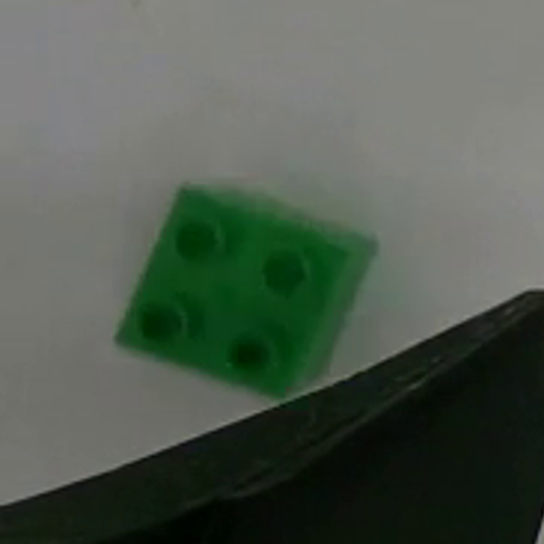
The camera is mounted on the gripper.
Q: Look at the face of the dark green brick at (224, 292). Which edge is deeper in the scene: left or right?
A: left
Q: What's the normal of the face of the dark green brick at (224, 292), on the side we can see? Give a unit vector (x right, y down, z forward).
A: (-0.24, 0.08, -0.97)
